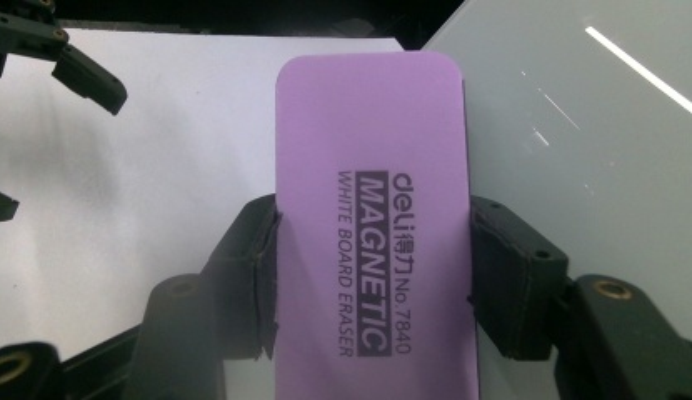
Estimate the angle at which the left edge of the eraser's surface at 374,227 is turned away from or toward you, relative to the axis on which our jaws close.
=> Away by 3 degrees.
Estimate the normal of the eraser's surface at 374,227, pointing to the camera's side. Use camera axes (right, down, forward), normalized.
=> (-0.03, -0.03, -1.00)
